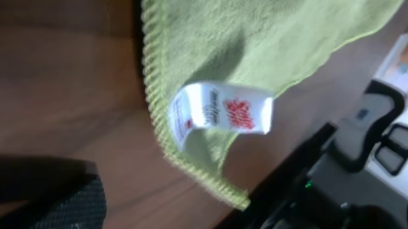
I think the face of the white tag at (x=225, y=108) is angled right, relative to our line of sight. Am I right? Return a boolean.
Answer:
False
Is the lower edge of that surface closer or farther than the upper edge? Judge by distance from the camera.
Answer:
Farther
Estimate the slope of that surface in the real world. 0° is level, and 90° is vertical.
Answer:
55°
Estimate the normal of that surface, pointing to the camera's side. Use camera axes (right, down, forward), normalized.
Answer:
x=-0.16, y=0.69, z=-0.70
